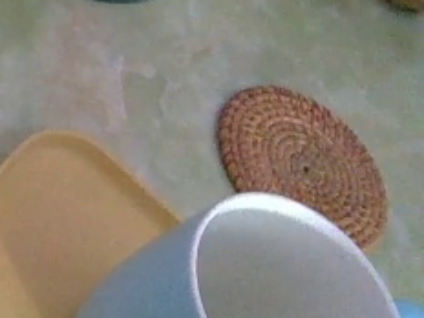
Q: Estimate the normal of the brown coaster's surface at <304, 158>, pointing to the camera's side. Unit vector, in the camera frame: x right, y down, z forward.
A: x=0.60, y=-0.44, z=-0.67
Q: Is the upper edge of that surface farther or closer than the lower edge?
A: farther
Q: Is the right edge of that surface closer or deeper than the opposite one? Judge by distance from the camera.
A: deeper
